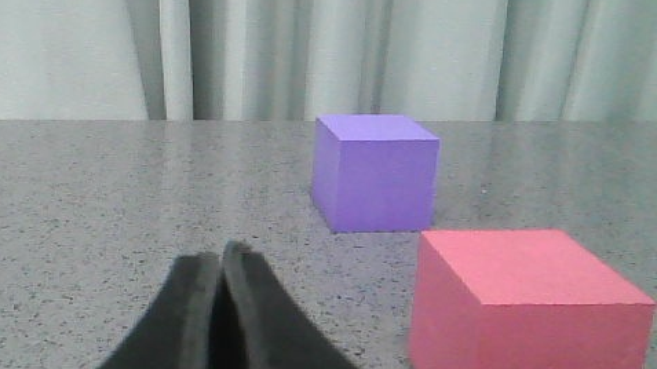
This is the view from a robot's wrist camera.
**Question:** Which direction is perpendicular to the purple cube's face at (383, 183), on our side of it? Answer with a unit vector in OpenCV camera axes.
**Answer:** x=0.25, y=0.36, z=-0.90

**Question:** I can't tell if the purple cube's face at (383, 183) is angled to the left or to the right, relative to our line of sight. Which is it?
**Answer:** right

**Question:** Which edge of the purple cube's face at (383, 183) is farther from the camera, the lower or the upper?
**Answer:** lower

